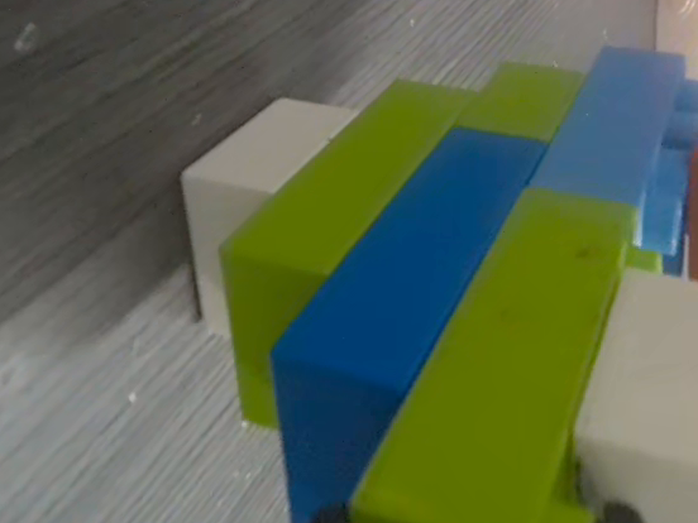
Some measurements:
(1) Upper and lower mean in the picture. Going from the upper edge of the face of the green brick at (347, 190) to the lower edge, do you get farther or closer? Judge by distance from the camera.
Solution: Closer
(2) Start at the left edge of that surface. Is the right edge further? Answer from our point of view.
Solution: No
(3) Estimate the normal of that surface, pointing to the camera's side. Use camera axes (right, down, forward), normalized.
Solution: (-0.10, -0.80, -0.60)
